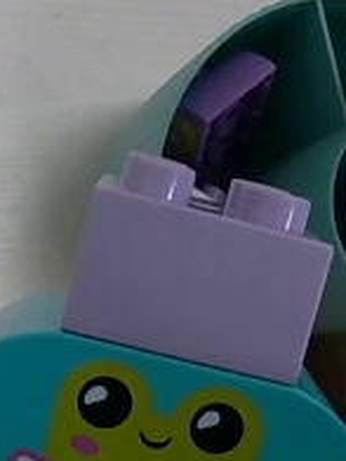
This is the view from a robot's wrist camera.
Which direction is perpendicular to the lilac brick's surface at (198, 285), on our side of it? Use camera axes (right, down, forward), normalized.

(0.03, 0.13, -0.99)

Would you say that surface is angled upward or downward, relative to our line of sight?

down

